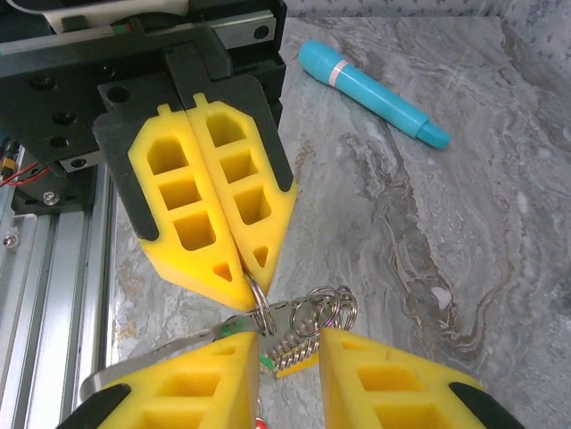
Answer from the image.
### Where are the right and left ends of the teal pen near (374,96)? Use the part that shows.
(448,144) and (300,48)

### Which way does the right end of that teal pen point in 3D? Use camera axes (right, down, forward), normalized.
x=0.74, y=0.62, z=-0.27

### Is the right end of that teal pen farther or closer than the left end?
closer

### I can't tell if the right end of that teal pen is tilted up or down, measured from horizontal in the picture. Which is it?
down

